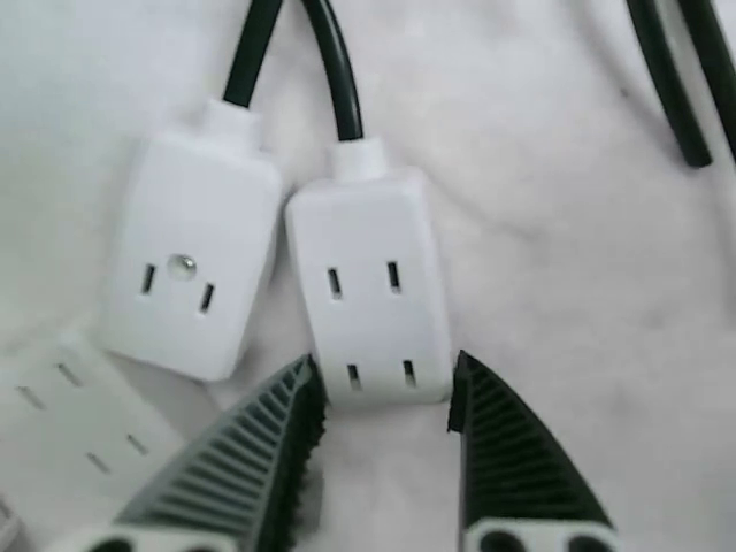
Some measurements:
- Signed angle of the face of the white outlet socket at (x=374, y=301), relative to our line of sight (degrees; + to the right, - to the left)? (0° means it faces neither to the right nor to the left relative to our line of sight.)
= -2
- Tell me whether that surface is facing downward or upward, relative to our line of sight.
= down
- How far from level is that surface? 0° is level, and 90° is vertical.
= 2 degrees
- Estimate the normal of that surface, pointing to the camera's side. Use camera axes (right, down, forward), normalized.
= [-0.04, 0.37, -0.93]
